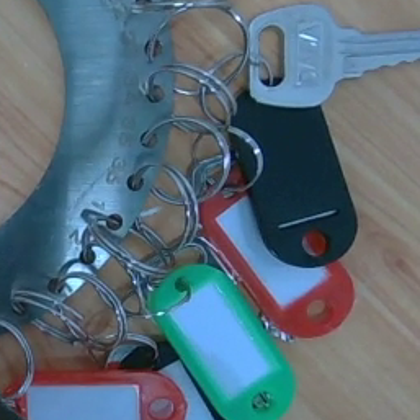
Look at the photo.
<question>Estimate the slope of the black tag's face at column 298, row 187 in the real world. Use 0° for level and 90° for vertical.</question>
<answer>7°</answer>
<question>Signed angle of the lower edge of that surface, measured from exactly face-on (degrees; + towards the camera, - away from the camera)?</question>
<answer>6</answer>
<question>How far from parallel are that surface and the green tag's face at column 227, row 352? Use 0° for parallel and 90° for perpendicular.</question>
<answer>8°</answer>
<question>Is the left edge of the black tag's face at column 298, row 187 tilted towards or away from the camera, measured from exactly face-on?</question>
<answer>towards the camera</answer>
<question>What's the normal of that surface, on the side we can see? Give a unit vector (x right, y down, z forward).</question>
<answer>x=0.26, y=-0.07, z=-0.96</answer>
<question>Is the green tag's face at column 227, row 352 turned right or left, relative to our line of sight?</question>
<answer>right</answer>
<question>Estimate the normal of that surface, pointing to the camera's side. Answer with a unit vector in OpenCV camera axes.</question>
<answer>x=0.32, y=0.05, z=-0.95</answer>
